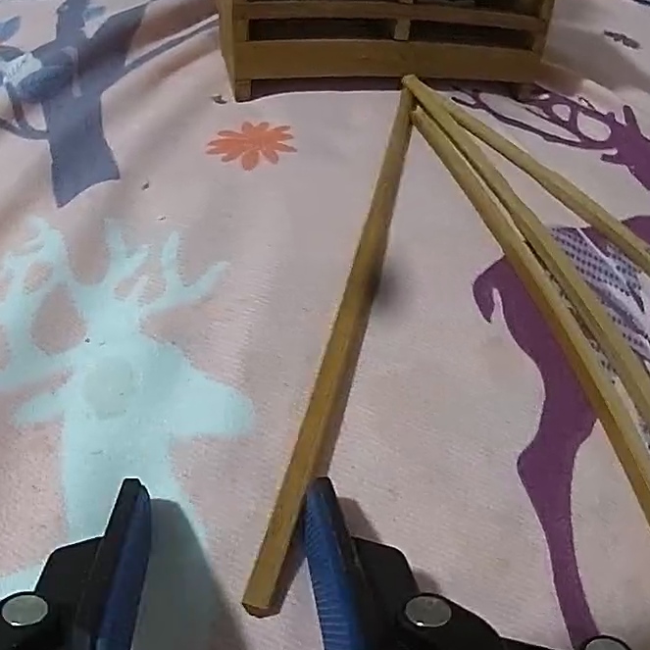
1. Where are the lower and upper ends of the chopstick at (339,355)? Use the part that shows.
(252,614) and (411,92)
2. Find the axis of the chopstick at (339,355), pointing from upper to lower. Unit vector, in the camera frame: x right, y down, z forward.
x=-0.25, y=0.74, z=-0.63
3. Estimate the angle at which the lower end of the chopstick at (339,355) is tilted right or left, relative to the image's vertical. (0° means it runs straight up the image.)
17 degrees left.
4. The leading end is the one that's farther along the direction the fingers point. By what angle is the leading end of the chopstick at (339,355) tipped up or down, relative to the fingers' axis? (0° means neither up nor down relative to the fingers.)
39 degrees up.
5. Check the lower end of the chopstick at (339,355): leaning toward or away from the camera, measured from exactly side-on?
Toward.
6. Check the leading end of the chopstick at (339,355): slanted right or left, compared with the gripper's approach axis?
Right.
